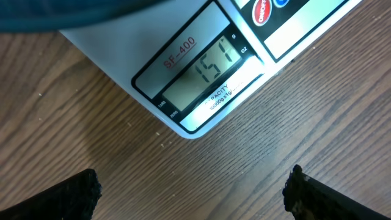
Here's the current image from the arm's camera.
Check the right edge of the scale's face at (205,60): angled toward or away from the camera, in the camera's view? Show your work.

Normal (right, down, forward): [0.12, 0.41, -0.90]
Result: away

